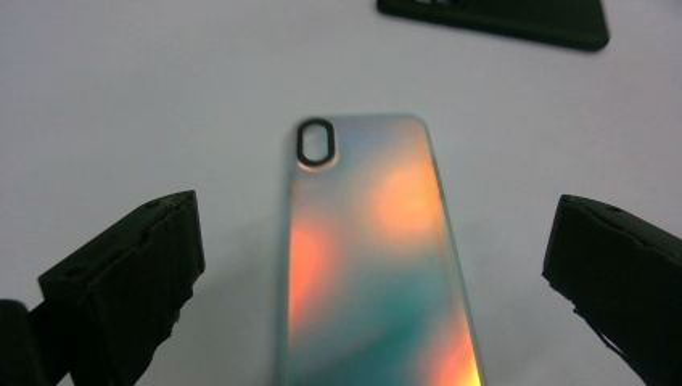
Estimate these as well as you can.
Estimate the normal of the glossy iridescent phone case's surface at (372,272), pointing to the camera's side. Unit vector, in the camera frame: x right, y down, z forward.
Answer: x=0.02, y=-0.52, z=-0.86
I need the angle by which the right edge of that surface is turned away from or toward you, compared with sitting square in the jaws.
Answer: 1 deg away.
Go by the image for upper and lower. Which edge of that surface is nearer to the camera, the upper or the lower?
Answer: Lower.
